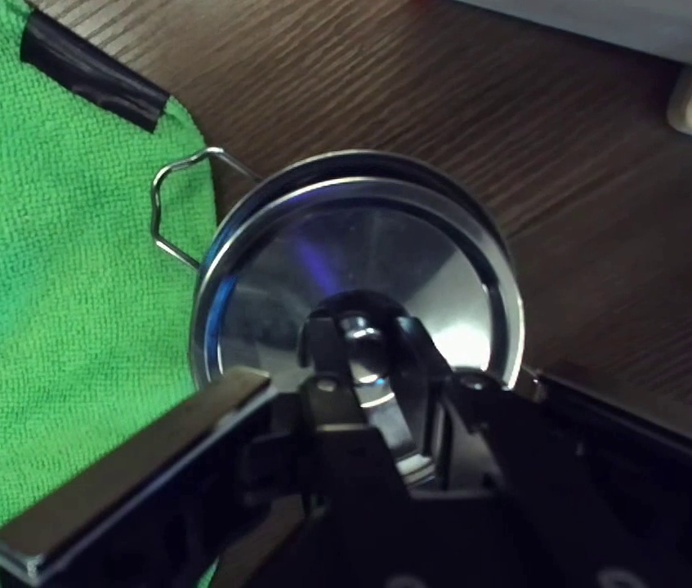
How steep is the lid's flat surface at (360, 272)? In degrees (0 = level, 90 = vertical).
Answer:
7°
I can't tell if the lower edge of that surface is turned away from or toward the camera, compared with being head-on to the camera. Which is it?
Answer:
away from the camera
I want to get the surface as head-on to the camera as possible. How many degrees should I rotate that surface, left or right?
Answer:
turn it 7° left
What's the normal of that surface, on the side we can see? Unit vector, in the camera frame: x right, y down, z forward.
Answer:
x=0.09, y=0.34, z=-0.94
